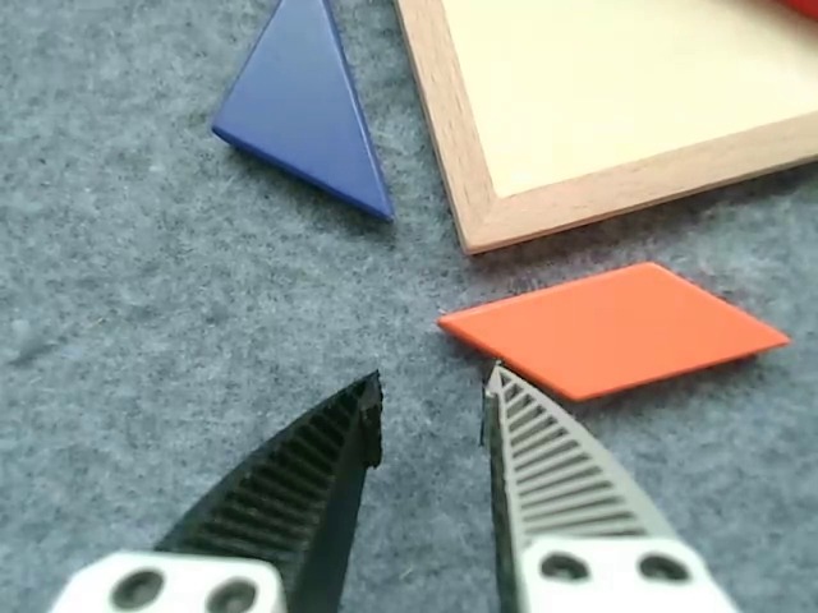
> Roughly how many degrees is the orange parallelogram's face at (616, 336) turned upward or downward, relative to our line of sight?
4° up
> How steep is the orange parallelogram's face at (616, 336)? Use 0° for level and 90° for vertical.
3°
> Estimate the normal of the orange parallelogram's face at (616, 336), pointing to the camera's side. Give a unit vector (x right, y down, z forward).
[-0.03, -0.12, -0.99]
